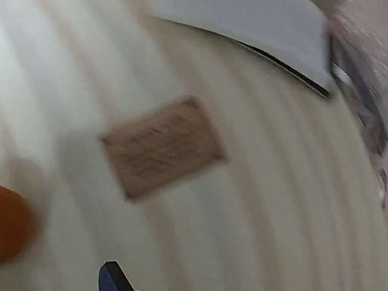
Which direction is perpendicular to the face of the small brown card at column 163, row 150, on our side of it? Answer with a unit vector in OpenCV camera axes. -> x=0.15, y=-0.26, z=-0.95
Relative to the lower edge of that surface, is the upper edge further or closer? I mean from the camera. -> further
